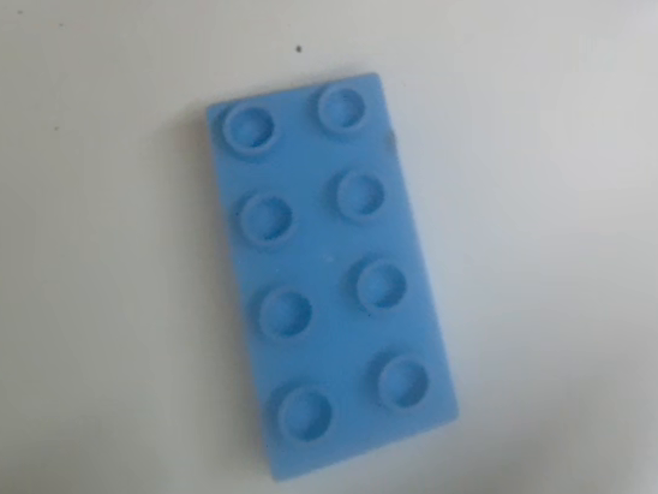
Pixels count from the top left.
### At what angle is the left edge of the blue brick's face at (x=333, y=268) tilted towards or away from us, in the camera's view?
Away by 4 degrees

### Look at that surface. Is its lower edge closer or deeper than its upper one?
Closer

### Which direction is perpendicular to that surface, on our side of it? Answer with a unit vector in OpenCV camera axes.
[-0.07, -0.22, -0.97]

